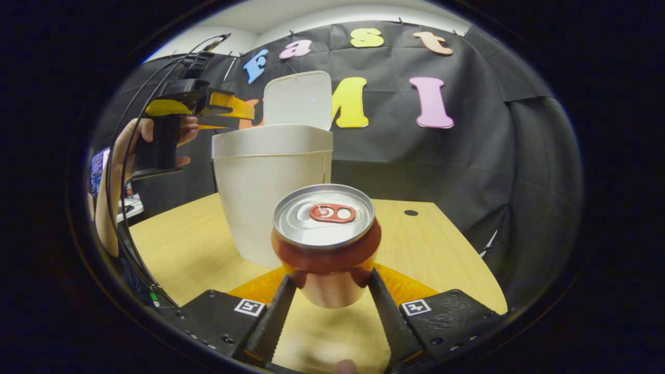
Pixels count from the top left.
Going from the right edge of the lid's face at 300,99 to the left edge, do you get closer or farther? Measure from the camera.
Farther.
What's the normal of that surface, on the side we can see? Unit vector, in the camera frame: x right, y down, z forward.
(-0.27, 0.33, -0.90)
